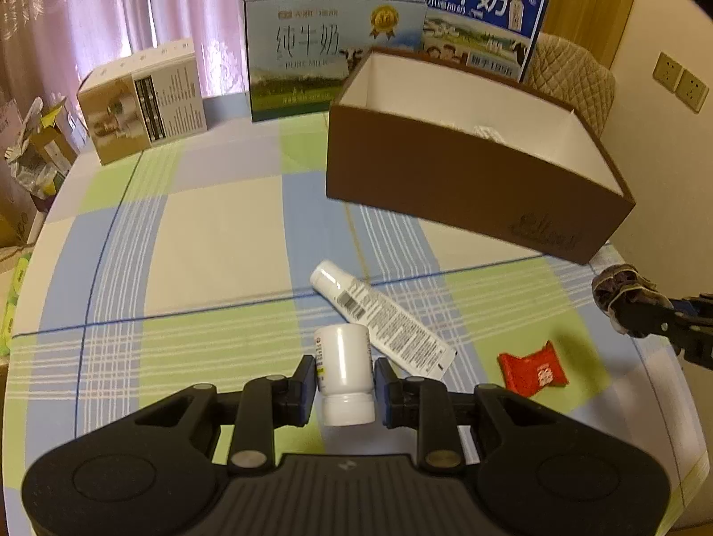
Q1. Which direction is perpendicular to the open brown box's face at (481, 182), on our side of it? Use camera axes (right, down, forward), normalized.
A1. (-0.21, 0.78, -0.59)

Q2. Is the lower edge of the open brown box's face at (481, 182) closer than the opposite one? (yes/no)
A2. no

